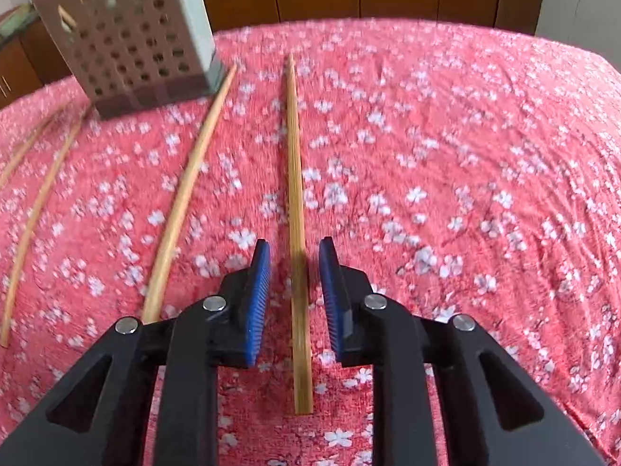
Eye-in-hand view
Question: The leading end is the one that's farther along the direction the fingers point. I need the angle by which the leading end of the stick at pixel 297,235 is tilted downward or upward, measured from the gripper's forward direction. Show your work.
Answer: Ends: upper 290,54; lower 304,414
Axis, lower to upper (right, down, forward): (-0.06, -0.88, 0.47)
Fingers: (-0.05, -0.44, 0.89)
Result: 35 degrees up

